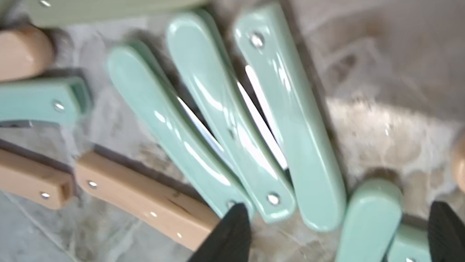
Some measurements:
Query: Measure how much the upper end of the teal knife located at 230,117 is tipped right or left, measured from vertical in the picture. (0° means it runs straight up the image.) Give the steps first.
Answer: Ends: upper 176,16; lower 285,219
Result: left by 28 degrees
